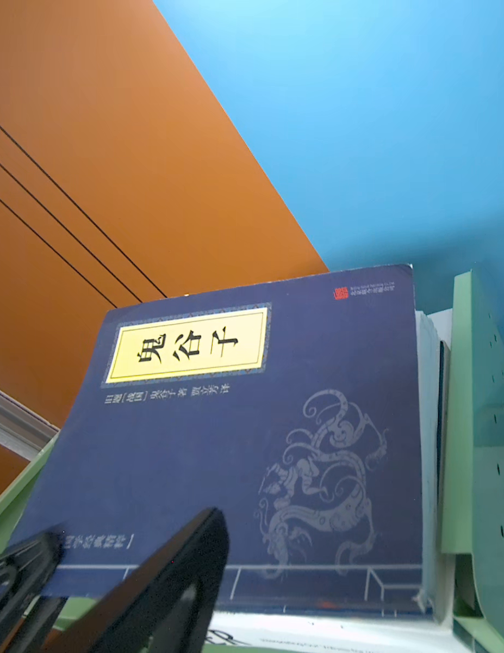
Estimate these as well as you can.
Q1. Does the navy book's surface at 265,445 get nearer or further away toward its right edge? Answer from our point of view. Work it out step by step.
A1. Normal (right, down, forward): (-0.53, -0.48, -0.70)
Result: Nearer

